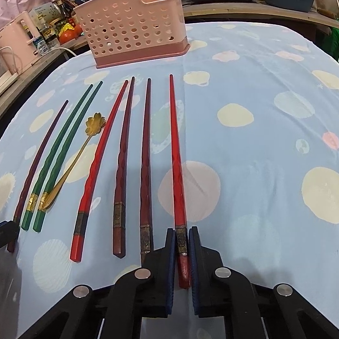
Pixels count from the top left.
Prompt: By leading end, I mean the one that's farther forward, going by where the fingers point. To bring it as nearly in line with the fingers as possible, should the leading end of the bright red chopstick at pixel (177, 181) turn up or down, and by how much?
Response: turn it 43° down

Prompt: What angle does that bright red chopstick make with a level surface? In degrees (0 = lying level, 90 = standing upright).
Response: 1°

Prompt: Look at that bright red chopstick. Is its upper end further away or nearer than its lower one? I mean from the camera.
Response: further away

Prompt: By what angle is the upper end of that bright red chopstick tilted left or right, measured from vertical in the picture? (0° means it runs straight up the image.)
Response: 4° left

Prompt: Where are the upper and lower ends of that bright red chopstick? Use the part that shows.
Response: (171, 74) and (185, 288)

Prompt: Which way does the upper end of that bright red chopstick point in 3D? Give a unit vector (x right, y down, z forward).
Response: [-0.03, -0.80, 0.61]

